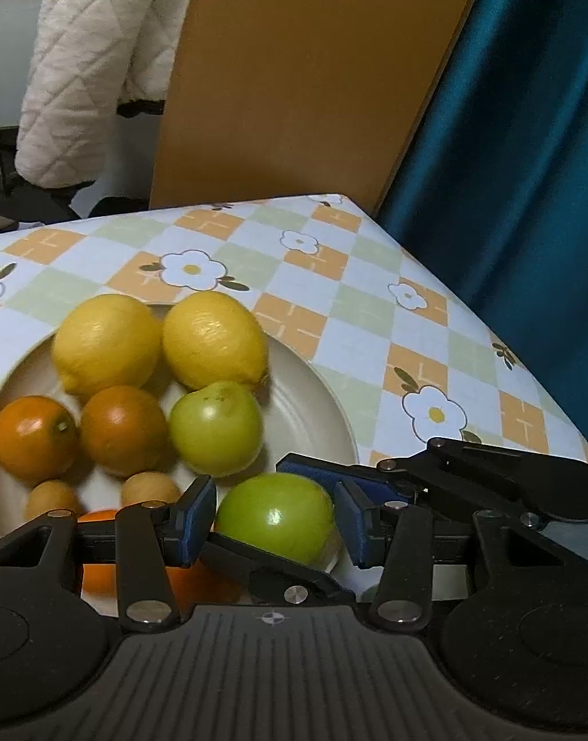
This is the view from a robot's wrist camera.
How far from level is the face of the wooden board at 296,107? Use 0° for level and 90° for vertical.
89°.

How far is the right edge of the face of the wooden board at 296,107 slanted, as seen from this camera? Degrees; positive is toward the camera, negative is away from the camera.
-4

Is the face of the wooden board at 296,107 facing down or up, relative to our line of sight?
Down.

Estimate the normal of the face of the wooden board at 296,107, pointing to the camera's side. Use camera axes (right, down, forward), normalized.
x=0.06, y=0.76, z=-0.65

